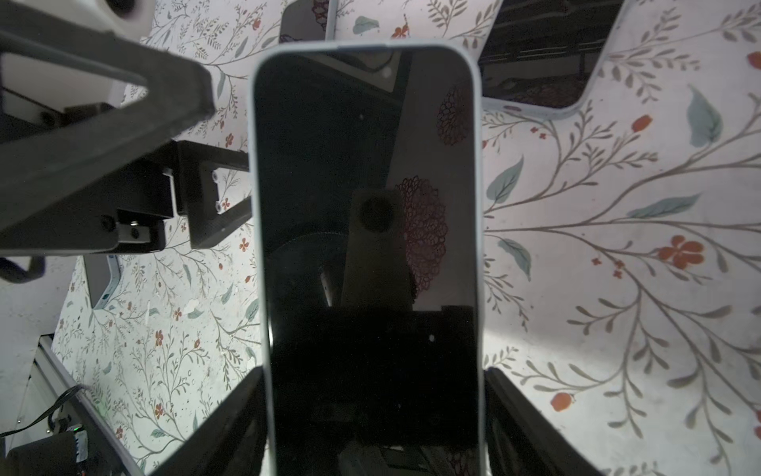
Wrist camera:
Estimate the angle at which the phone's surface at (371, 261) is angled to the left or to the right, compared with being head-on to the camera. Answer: 3° left.
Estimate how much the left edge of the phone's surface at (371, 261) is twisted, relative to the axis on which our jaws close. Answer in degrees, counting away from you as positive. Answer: 2
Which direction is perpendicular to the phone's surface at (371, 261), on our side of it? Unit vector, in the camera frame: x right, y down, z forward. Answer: (-0.02, 0.05, -1.00)
